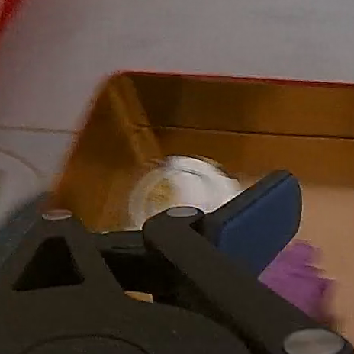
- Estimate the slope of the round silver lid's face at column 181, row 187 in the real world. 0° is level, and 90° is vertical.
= 1 degree
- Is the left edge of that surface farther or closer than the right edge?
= Farther
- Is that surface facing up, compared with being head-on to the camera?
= Yes
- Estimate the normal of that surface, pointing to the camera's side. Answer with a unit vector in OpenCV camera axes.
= x=-0.26, y=-0.59, z=-0.76
